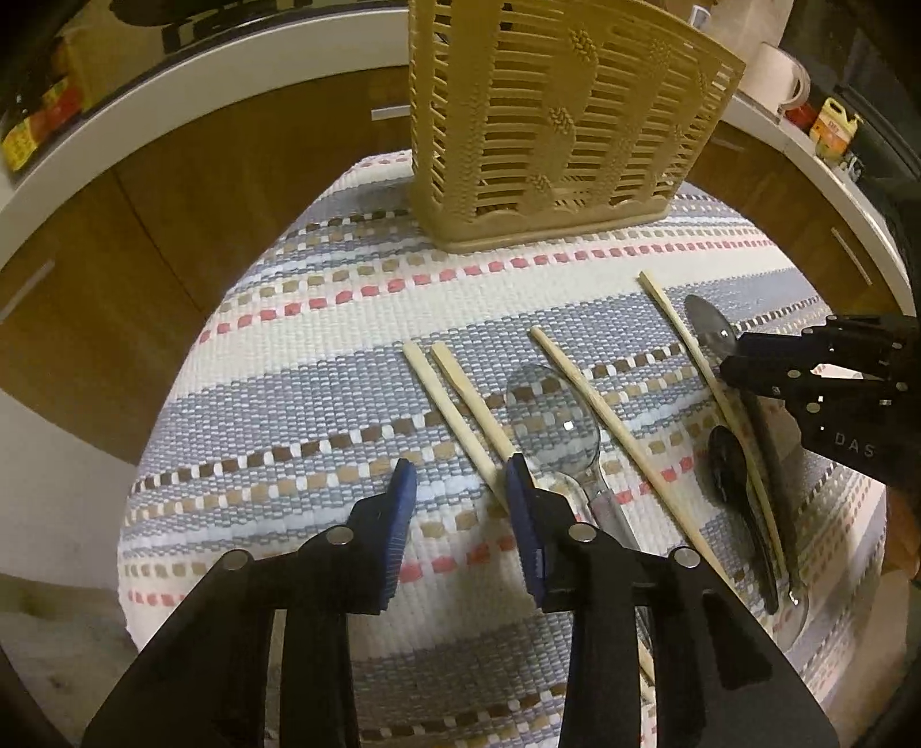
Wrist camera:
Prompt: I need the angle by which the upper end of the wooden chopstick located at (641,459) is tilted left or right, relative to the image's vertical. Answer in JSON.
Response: {"direction": "left", "degrees": 37}

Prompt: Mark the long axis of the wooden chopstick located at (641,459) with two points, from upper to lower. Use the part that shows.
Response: (532,327) and (734,598)

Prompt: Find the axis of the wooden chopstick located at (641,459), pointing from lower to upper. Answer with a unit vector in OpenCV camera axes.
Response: (-0.59, -0.75, 0.31)

